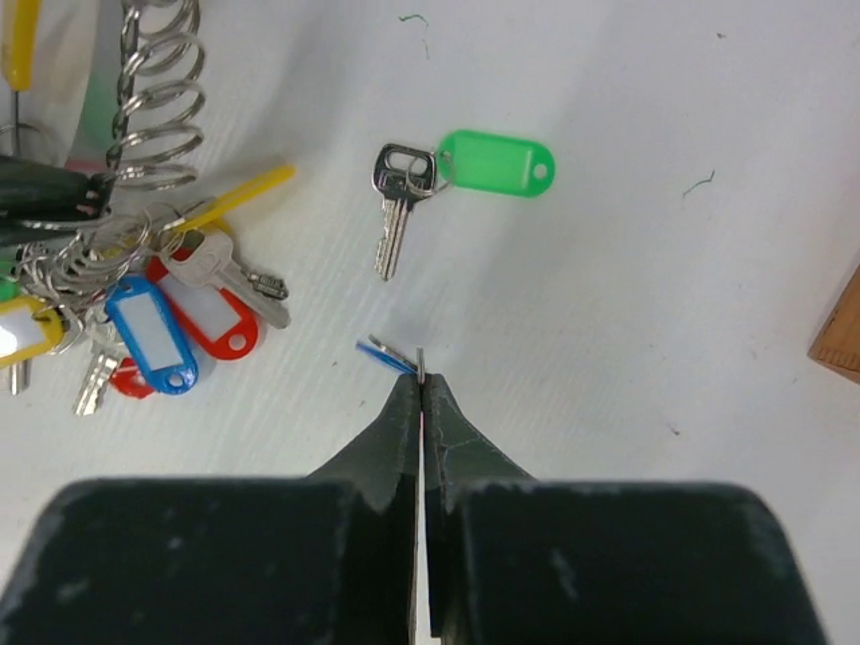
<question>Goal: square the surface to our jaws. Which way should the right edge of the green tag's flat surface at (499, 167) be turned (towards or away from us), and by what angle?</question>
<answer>turn it 8 deg towards us</answer>
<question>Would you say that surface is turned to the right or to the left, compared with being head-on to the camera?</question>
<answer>to the right</answer>
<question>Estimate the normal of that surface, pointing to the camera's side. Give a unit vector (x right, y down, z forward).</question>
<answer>x=0.15, y=0.19, z=-0.97</answer>
